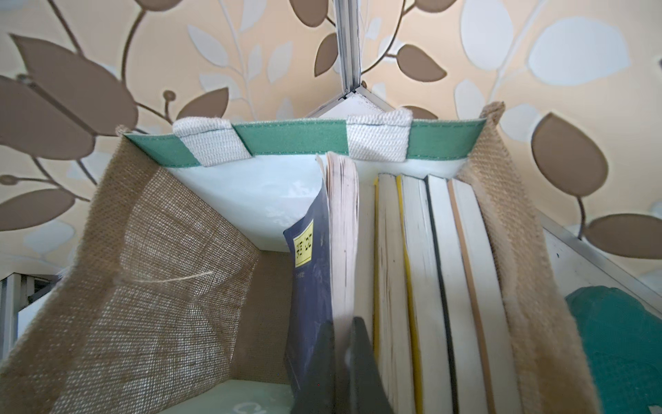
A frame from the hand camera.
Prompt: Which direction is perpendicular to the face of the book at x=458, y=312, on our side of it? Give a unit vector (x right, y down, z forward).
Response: [0.01, -0.43, -0.90]

